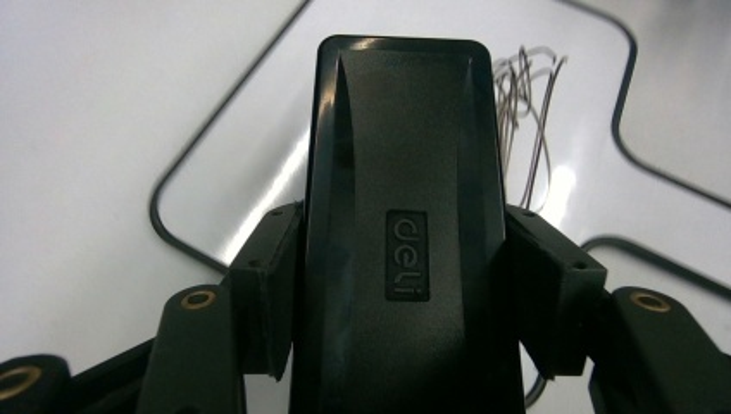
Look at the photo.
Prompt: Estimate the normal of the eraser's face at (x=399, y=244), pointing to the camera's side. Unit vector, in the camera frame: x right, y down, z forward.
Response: (0.05, -0.29, -0.95)

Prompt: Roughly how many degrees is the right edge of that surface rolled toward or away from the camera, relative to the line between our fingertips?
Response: 3 degrees away

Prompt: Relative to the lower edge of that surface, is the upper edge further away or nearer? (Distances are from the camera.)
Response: Further away

